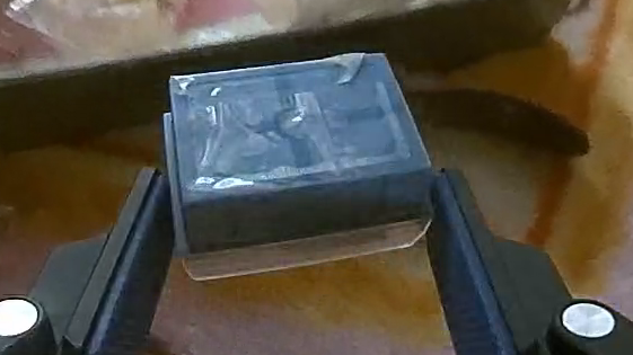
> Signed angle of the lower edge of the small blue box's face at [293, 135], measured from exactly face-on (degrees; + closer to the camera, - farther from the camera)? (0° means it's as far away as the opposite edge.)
41
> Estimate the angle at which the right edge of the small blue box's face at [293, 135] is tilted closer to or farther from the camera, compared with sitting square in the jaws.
farther by 1 degree
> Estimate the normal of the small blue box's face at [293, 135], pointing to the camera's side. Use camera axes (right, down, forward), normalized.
[0.05, -0.61, -0.79]
